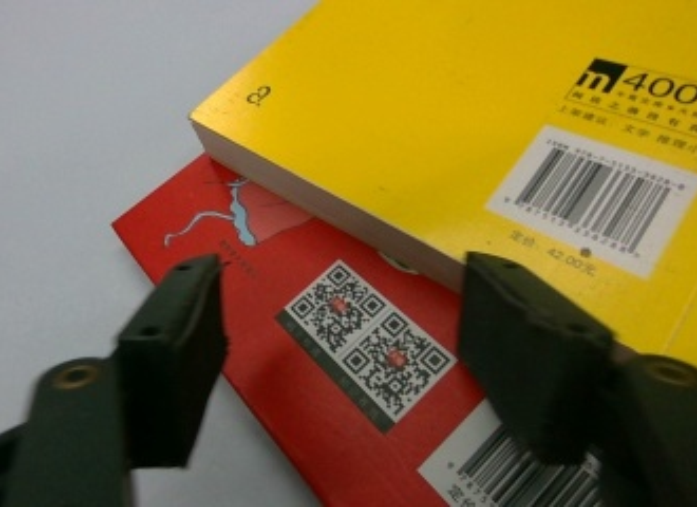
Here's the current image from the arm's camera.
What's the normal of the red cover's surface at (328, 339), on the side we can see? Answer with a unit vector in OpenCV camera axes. x=-0.15, y=-0.52, z=-0.84
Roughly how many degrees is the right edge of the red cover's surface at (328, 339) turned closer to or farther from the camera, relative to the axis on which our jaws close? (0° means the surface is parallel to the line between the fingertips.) Closer to the camera by 13 degrees.
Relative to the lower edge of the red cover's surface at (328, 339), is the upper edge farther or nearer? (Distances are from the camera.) Farther.
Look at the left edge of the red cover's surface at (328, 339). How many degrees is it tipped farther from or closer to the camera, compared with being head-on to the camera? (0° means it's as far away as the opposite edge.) Farther from the camera by 11 degrees.
